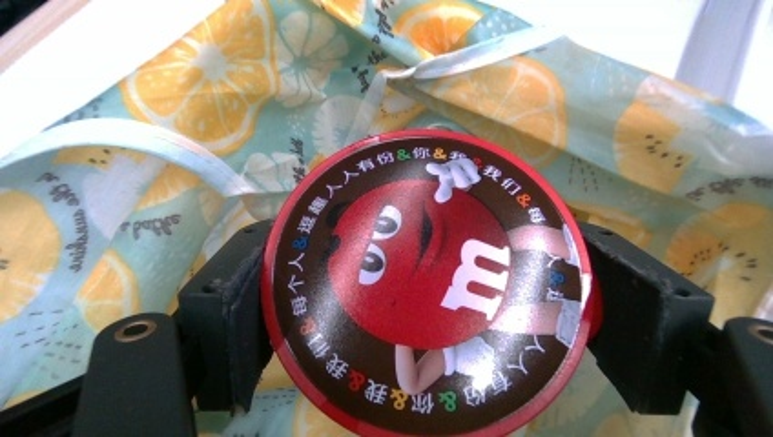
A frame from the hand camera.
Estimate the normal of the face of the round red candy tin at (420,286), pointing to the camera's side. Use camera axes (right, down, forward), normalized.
[-0.04, -0.33, -0.94]
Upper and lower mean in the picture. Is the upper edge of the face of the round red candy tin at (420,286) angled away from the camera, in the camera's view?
yep
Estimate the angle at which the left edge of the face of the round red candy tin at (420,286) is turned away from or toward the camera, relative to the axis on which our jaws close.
away by 2 degrees
